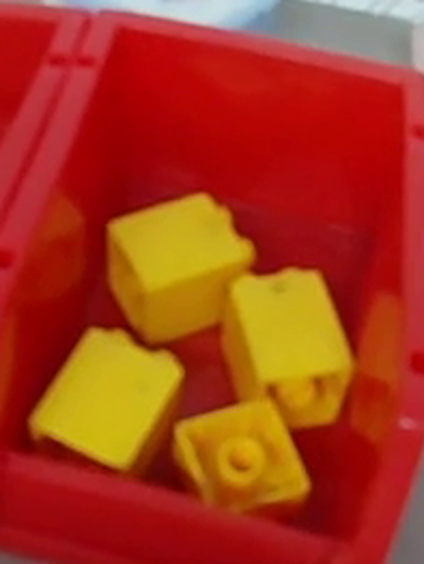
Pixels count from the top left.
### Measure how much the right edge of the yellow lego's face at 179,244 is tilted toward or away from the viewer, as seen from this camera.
5° away from the viewer

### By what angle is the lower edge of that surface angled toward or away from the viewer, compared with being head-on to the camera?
40° toward the viewer

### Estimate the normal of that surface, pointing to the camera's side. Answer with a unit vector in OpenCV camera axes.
x=0.11, y=-0.60, z=-0.79

